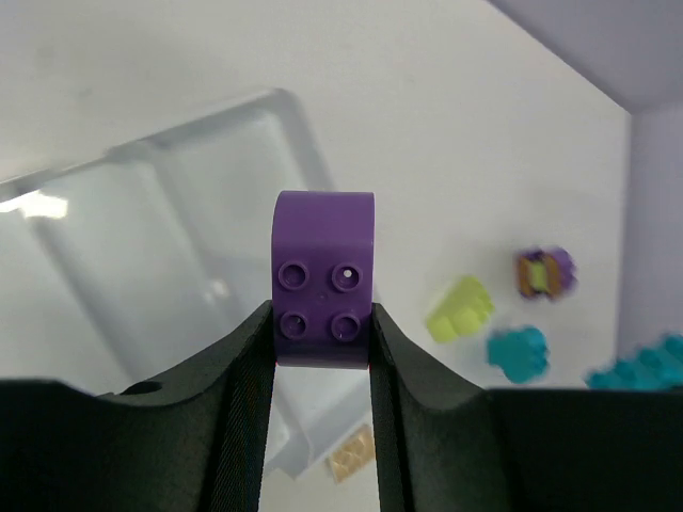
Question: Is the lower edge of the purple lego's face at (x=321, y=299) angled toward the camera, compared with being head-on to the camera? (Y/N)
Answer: N

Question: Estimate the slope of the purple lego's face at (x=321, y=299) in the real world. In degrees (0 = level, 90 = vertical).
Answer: 35°

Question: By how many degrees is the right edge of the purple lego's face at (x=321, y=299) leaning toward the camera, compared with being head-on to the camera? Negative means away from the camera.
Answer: 3

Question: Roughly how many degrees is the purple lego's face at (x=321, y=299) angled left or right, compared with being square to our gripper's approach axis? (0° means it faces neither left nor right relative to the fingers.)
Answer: 1° right

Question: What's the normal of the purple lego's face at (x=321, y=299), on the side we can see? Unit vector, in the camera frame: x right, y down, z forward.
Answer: (0.00, 0.22, -0.98)

